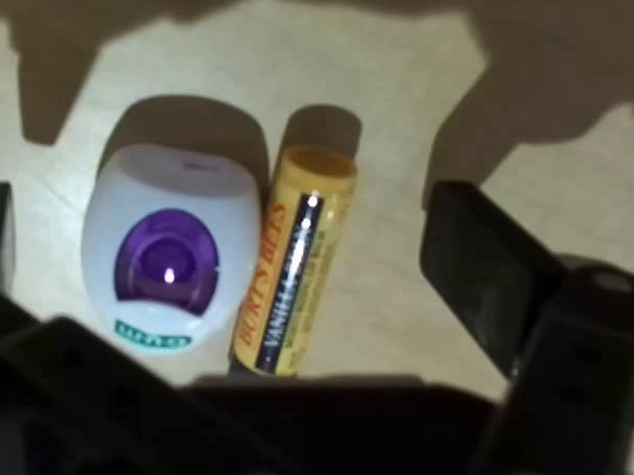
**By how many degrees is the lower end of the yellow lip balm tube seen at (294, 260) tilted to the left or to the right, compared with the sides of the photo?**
Left by 13°.

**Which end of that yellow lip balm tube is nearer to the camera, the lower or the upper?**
Upper.

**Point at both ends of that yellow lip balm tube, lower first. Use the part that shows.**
(267, 381) and (320, 143)

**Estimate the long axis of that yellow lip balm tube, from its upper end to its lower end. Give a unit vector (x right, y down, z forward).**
[-0.21, 0.85, 0.48]

